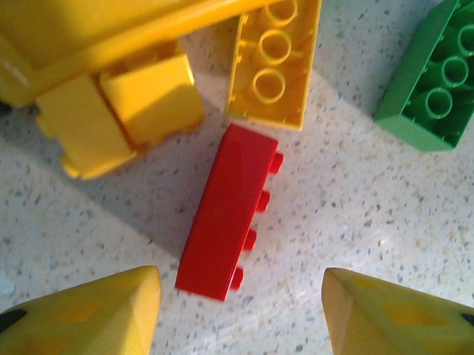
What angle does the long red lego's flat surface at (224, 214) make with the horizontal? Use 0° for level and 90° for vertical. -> 4 degrees
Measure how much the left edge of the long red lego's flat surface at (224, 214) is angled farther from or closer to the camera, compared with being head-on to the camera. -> 1 degree closer
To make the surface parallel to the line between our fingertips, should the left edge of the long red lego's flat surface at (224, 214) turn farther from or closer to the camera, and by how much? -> Turn it 4 degrees farther from the camera
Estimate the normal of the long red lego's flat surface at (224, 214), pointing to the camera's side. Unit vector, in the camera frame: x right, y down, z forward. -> [0.05, 0.02, -1.00]
